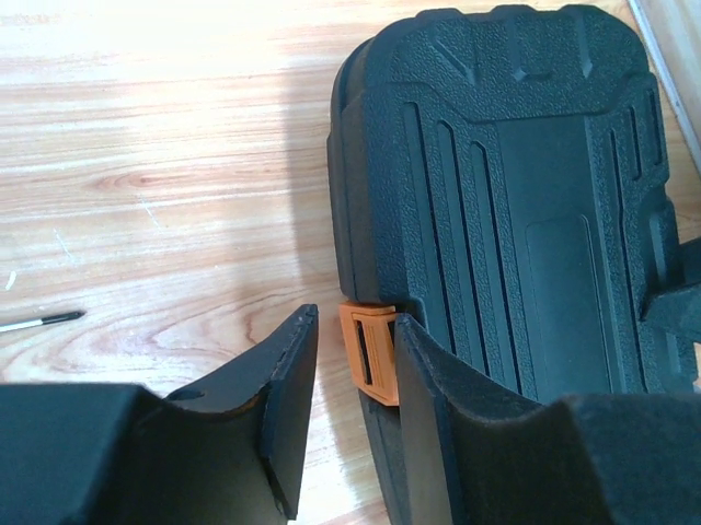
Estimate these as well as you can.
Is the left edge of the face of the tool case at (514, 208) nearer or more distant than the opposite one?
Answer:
nearer
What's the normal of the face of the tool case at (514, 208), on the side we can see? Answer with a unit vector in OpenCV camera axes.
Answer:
x=0.25, y=-0.01, z=-0.97
